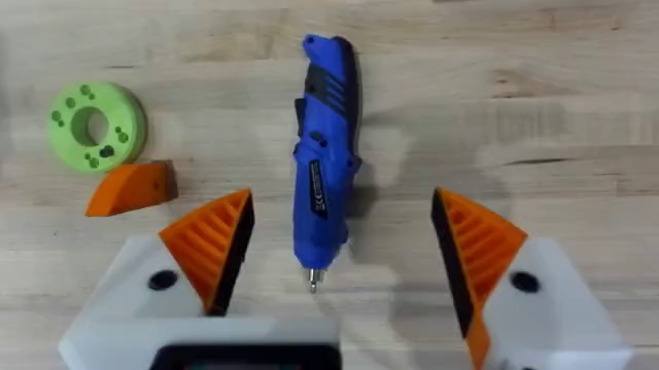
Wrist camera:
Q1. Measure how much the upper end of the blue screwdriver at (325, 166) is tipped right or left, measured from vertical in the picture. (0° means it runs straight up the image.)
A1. Right by 5 deg

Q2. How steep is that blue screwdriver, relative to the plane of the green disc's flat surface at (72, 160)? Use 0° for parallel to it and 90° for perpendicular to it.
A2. 3 deg

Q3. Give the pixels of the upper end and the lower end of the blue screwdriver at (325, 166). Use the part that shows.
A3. (335, 36) and (314, 292)

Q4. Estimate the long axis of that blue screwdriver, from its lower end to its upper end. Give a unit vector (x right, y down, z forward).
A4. (0.08, -1.00, -0.03)

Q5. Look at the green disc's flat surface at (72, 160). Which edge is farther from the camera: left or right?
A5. The left edge

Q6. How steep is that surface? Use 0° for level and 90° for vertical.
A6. 0 deg

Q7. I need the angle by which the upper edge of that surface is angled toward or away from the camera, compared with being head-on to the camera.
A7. Toward the camera by 1 deg

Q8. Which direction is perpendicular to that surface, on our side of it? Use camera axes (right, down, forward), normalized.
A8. (-0.09, 0.07, -0.99)

